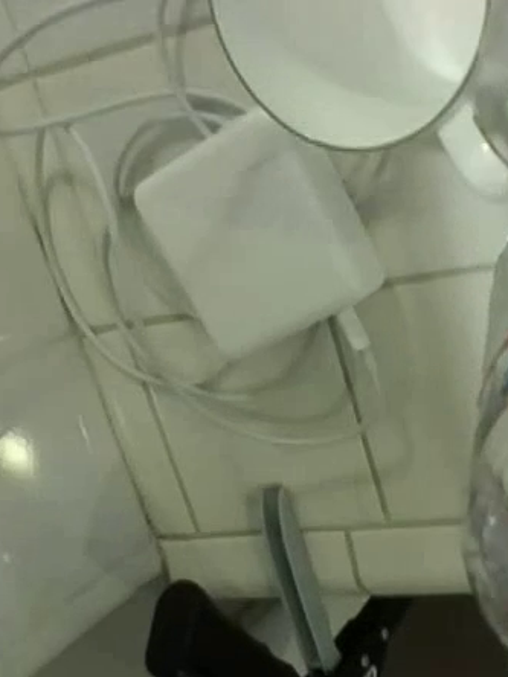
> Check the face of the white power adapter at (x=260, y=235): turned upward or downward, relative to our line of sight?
Down.
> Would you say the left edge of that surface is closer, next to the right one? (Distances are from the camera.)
No.
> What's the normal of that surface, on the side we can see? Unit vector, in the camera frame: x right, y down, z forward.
[-0.45, 0.33, -0.83]
